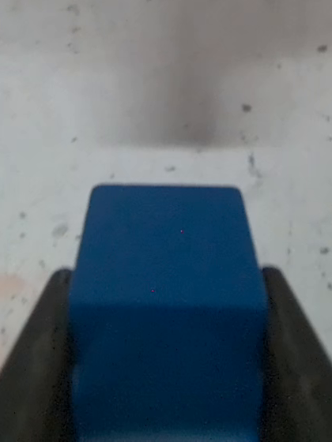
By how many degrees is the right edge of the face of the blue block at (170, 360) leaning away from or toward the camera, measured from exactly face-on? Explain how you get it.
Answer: Normal (right, down, forward): (0.00, 0.46, -0.89)
Result: 0°.
